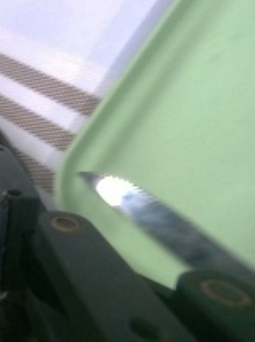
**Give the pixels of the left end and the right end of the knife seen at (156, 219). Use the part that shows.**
(84, 168) and (252, 286)

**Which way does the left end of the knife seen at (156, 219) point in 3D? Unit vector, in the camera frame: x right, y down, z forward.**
x=-0.79, y=-0.60, z=0.13

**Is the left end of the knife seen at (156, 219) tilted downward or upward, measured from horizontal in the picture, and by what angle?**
35 degrees upward

